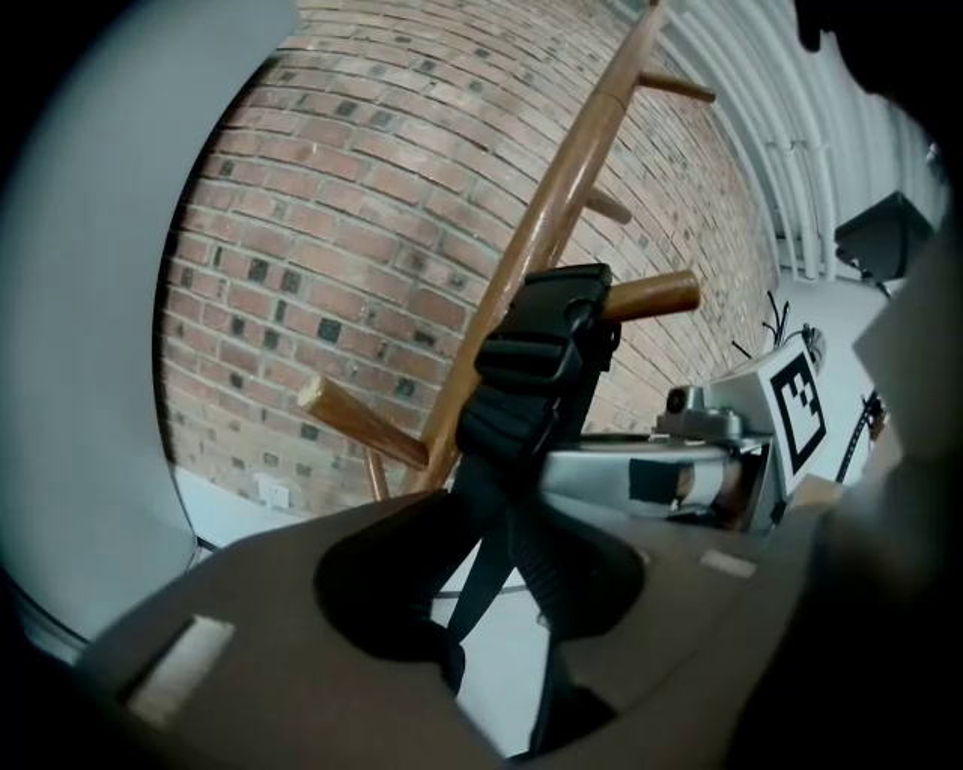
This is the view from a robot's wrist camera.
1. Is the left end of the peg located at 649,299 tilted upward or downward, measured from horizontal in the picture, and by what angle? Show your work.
Ends: left 600,309; right 700,289
Result: Downward by 11 degrees.
